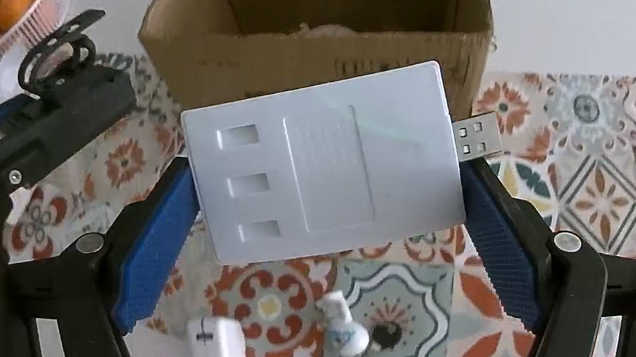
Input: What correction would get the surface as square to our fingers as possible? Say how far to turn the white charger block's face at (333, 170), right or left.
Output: Turn it 4 degrees right
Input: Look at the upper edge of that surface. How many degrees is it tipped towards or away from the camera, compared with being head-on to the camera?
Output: 10 degrees towards
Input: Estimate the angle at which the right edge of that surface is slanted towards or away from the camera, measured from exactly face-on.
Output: 3 degrees towards
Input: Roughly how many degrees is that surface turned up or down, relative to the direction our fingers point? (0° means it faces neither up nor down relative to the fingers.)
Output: 21 degrees up
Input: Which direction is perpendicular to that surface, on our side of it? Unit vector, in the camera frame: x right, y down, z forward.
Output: (-0.08, 0.20, -0.98)
